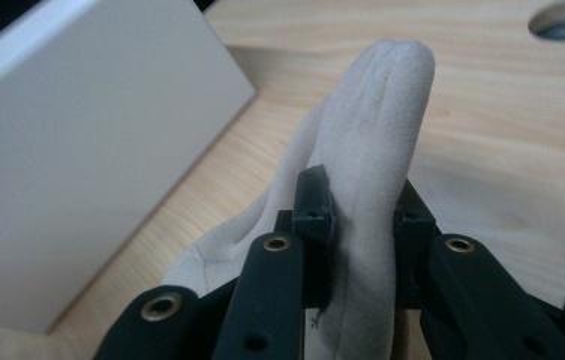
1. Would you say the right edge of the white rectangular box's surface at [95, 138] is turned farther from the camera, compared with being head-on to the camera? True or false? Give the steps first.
Normal (right, down, forward): (0.65, 0.31, -0.70)
Result: True.
